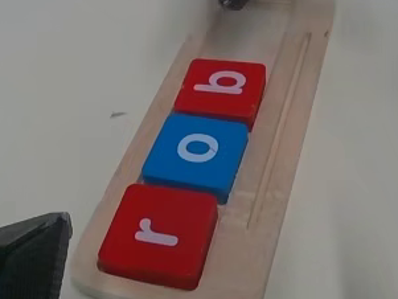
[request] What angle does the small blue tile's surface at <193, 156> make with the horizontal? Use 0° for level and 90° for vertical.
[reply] 2 deg
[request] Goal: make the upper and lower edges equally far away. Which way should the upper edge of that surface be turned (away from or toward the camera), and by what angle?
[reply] Turn it 43 deg toward the camera
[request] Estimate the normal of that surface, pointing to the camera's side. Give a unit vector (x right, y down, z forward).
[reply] (-0.05, -0.70, -0.72)
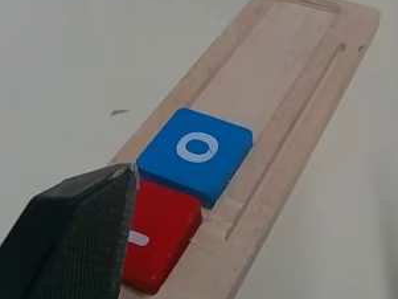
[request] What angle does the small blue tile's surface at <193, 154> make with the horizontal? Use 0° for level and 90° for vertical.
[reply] 4 deg
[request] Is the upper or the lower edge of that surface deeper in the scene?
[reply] The upper edge
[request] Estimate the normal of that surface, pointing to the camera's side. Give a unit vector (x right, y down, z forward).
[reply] (-0.02, -0.67, -0.74)
